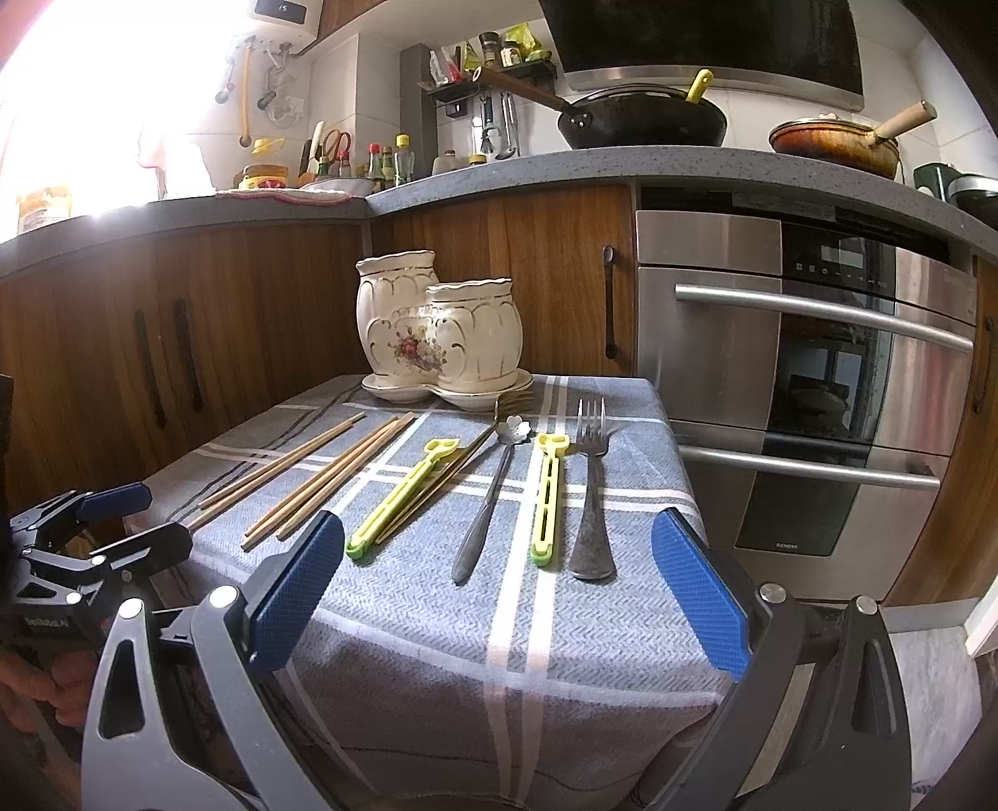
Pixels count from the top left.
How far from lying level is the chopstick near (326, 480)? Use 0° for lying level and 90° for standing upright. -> 0 deg
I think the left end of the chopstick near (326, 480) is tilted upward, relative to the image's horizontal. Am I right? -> No
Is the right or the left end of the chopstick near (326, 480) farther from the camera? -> Right
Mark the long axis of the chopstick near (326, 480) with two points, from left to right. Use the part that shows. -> (242, 548) and (412, 412)
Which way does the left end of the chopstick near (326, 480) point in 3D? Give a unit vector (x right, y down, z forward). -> x=-0.28, y=0.34, z=-0.90
